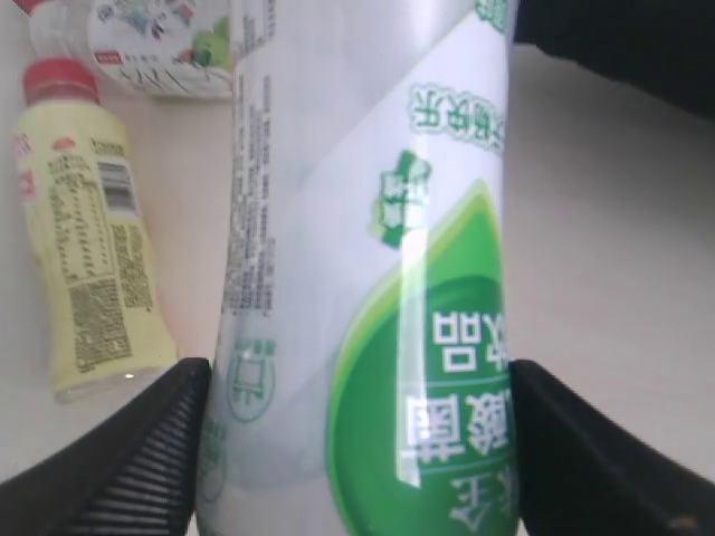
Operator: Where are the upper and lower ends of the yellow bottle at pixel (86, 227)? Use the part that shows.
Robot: (50, 58) and (120, 386)
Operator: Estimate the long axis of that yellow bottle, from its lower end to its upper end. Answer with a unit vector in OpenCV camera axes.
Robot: x=-0.31, y=-0.93, z=0.21
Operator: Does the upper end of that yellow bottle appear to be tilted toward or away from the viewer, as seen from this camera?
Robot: Away from the viewer.
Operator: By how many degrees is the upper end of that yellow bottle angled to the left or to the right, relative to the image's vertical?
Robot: 12 degrees to the left.
